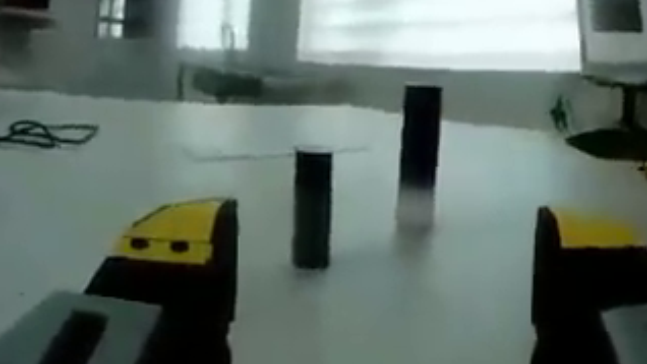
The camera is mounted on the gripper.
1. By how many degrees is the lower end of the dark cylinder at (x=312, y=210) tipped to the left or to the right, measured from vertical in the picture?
Left by 2 deg.
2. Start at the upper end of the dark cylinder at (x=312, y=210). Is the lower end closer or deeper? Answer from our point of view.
Deeper.
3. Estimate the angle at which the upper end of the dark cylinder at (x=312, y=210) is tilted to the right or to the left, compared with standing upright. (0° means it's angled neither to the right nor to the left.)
0 deg.
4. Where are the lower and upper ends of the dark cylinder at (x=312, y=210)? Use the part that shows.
(x=310, y=267) and (x=314, y=152)
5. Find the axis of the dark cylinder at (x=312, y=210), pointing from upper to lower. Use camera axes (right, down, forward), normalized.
x=-0.05, y=0.97, z=0.24
